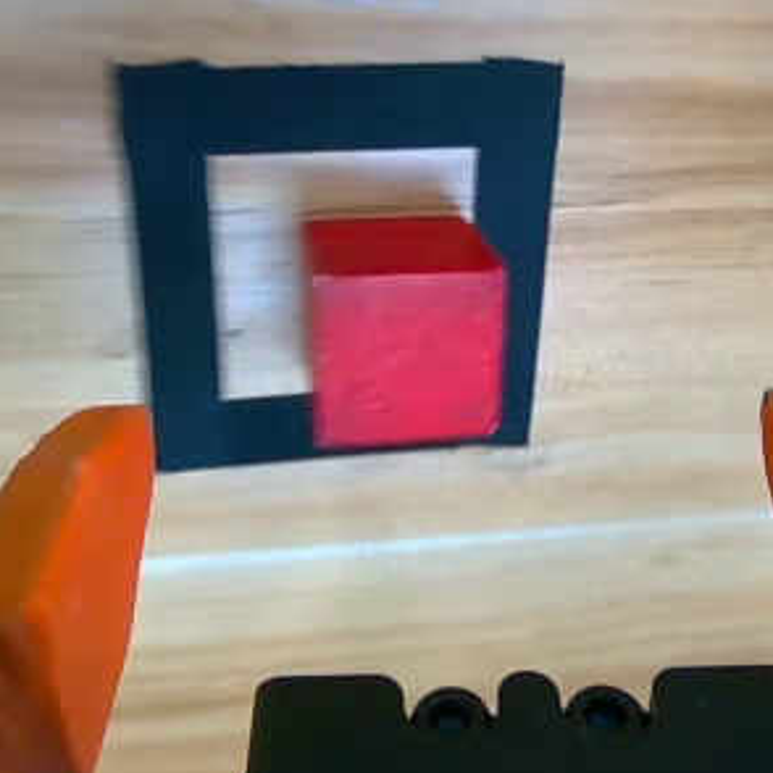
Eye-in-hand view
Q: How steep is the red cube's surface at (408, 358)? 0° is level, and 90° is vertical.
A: 7°
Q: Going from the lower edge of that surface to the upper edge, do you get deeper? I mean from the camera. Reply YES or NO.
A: NO
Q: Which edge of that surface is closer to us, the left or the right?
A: The left edge
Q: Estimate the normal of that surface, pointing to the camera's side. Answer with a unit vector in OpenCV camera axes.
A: x=0.13, y=0.55, z=-0.83
